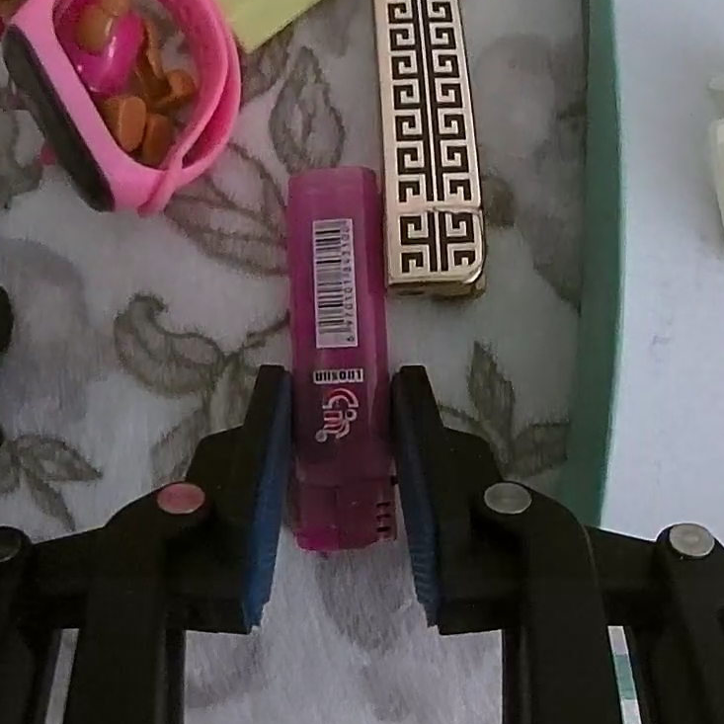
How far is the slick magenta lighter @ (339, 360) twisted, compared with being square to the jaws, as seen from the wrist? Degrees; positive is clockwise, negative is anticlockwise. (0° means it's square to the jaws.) -2
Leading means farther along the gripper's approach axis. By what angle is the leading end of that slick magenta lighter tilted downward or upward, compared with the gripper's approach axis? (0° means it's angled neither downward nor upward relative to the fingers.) Upward by 61 degrees.
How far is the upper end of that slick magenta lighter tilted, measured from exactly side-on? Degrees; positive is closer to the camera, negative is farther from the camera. -2
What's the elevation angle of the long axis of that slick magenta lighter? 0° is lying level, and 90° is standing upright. 1 degree.
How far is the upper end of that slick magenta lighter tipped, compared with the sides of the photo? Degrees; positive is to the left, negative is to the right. 1
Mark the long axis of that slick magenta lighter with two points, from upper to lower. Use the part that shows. (334, 166) and (343, 553)
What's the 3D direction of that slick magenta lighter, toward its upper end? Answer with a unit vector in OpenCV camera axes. [-0.03, -1.00, 0.03]
